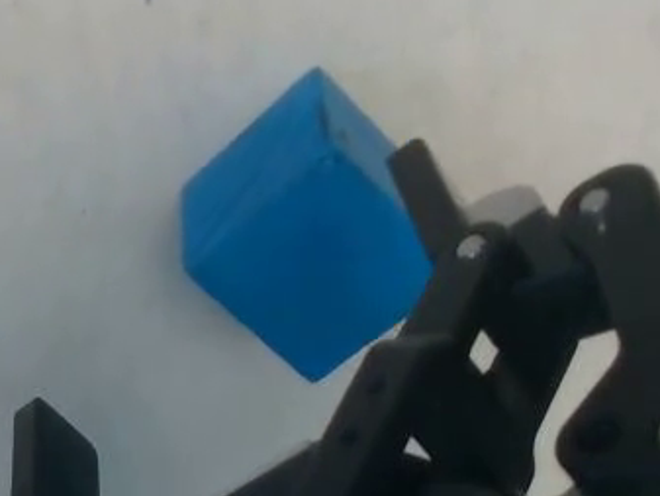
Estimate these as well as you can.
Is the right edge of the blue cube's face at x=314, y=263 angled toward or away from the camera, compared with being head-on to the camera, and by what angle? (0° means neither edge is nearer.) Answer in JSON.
{"direction": "away", "degrees": 3}
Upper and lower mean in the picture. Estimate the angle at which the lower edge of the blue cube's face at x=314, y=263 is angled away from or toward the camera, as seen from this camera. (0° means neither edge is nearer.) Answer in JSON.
{"direction": "away", "degrees": 30}
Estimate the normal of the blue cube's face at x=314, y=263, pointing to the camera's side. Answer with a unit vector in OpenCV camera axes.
[0.06, 0.49, -0.87]
